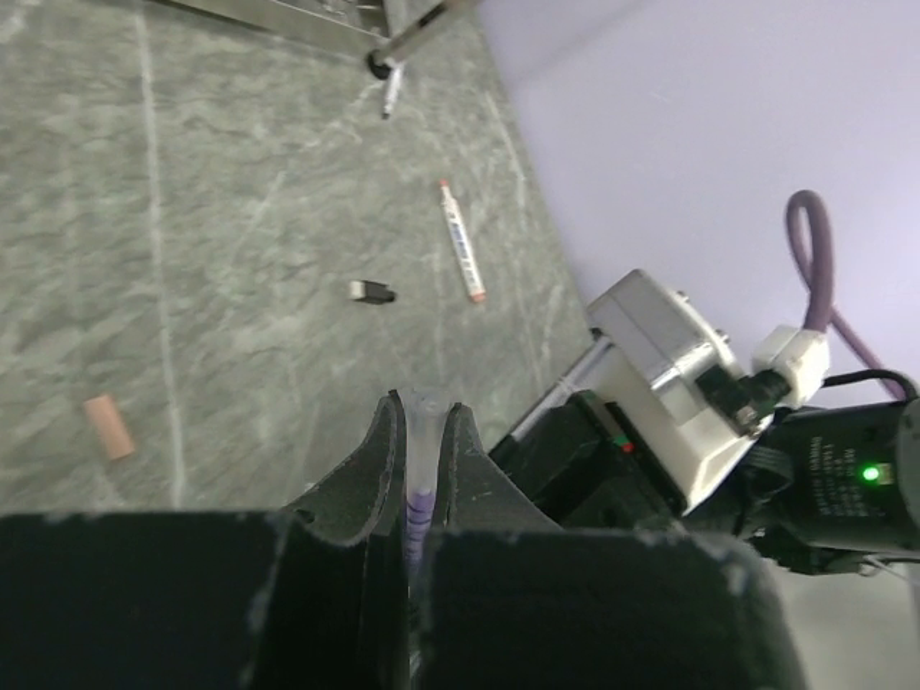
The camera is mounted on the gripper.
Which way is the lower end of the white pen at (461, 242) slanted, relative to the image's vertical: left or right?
right

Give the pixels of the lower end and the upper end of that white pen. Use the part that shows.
(480, 302) and (442, 180)

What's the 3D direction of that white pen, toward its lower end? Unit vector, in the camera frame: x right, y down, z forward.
[0.30, 0.95, 0.05]

